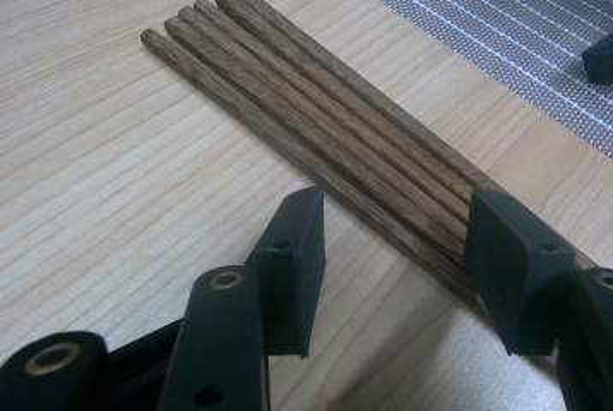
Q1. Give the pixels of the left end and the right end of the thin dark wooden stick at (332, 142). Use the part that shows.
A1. (171, 14) and (469, 251)

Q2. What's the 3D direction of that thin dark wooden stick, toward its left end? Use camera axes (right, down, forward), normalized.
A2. x=-0.70, y=-0.62, z=0.35

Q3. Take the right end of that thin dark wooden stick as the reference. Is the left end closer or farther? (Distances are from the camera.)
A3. farther

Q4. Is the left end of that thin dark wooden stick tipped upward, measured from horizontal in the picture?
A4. yes

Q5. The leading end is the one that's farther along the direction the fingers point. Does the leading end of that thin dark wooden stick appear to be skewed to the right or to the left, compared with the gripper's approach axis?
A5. left

